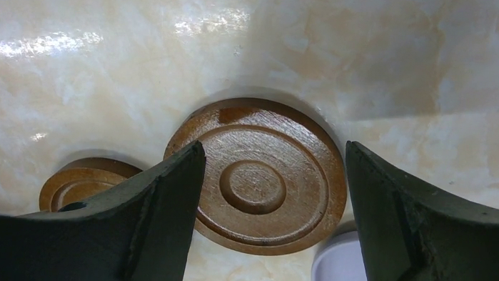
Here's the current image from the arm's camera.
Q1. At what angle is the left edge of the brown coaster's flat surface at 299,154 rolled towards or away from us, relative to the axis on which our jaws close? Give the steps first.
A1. Normal (right, down, forward): (-0.21, 0.51, -0.83)
Line between the fingertips: (1.00, 0.01, -0.08)
Result: 8° away

